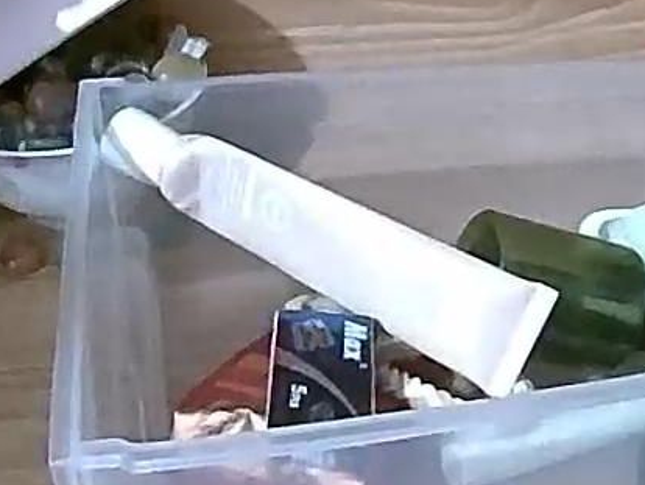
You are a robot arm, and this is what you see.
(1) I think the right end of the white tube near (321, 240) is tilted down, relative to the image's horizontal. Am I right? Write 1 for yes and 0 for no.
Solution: 1
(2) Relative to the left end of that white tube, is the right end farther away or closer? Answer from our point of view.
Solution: Closer
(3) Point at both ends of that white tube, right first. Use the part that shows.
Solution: (531, 349) and (110, 131)
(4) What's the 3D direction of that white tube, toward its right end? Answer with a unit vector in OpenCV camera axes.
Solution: (0.85, 0.44, -0.28)
